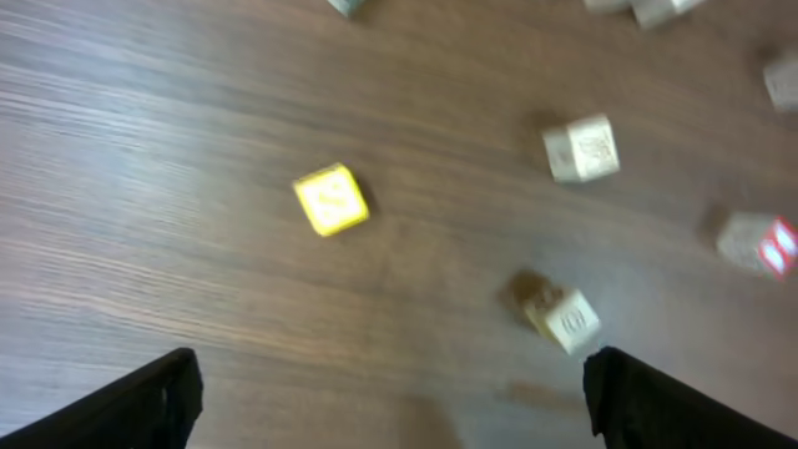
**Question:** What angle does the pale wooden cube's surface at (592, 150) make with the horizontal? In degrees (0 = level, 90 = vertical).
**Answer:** 3°.

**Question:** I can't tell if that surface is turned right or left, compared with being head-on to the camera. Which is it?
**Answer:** Right.

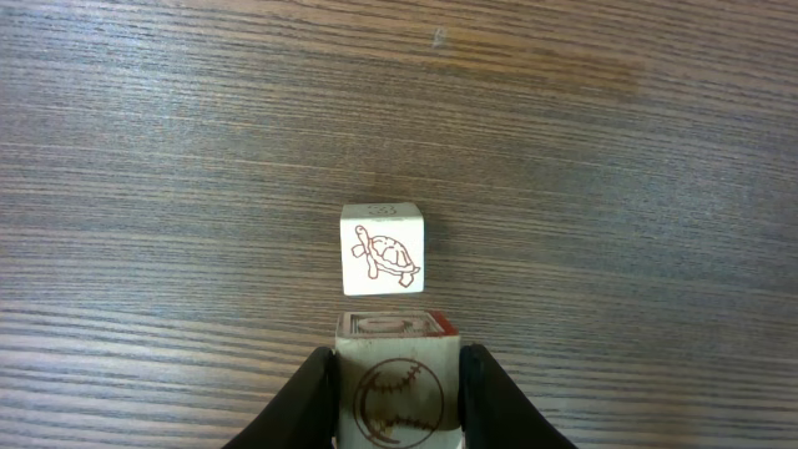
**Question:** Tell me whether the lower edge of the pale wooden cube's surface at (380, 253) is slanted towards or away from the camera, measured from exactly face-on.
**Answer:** Away from the camera.

